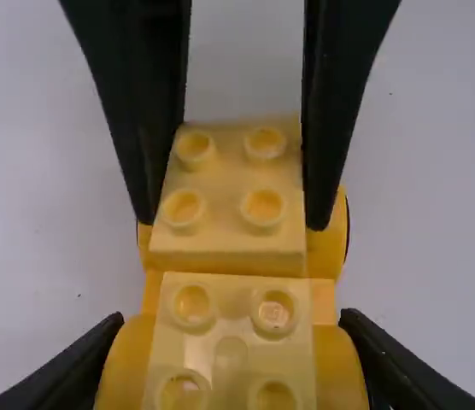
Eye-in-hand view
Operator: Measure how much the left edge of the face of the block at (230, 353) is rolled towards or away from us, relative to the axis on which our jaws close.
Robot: 2 deg away
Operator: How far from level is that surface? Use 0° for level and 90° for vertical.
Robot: 2 deg
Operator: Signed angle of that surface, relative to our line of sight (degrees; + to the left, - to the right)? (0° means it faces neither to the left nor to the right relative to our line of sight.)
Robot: 3
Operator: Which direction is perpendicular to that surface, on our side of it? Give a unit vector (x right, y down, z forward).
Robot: (-0.03, -0.47, -0.88)
